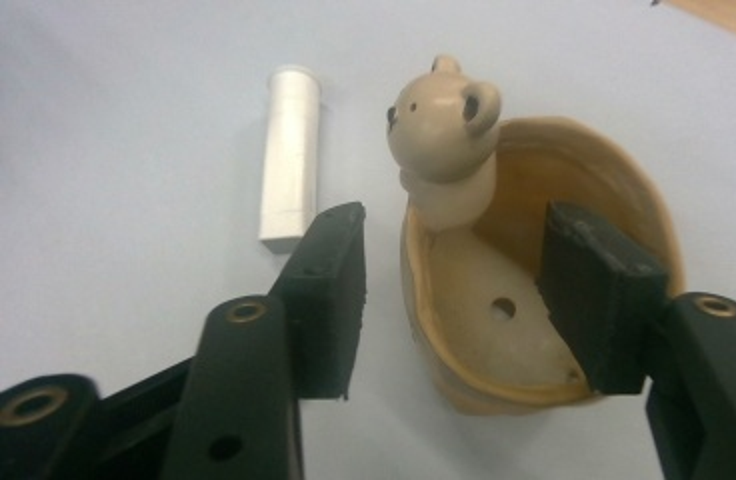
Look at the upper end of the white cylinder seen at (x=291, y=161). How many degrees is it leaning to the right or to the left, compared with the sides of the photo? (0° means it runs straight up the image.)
To the right by 3°
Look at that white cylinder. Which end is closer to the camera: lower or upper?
The lower end
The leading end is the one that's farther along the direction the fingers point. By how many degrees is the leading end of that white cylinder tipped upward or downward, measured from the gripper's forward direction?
Upward by 49°
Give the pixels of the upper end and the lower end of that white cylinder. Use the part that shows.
(x=297, y=66) and (x=285, y=251)
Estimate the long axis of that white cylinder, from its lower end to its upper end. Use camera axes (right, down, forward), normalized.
x=-0.02, y=-0.92, z=0.39
